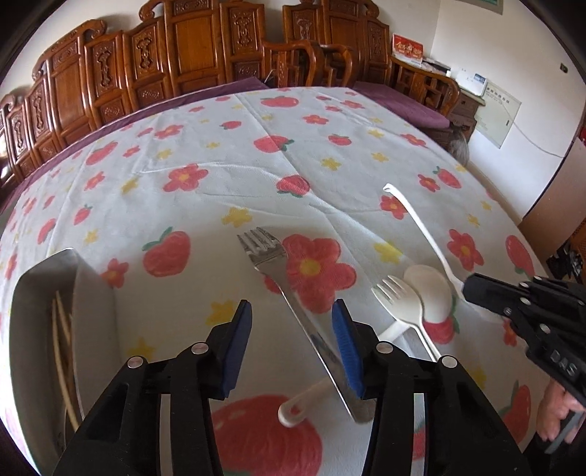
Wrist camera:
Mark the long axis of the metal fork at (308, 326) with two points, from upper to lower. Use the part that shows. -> (252, 226) and (366, 422)
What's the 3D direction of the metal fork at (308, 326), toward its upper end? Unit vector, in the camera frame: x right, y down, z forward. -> (-0.47, -0.74, 0.48)
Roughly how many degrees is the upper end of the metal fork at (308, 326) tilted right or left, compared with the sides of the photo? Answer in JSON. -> {"direction": "left", "degrees": 30}
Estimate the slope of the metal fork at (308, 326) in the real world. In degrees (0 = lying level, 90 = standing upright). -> 2 deg
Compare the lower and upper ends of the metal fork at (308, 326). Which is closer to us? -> Lower
